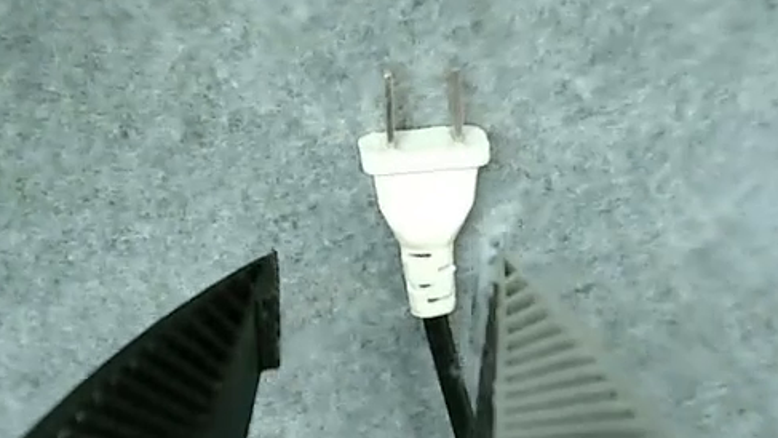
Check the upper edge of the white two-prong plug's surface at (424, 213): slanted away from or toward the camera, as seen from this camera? toward
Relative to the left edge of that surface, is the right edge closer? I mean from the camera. no
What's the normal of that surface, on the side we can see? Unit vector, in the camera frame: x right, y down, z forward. x=0.09, y=0.51, z=-0.85
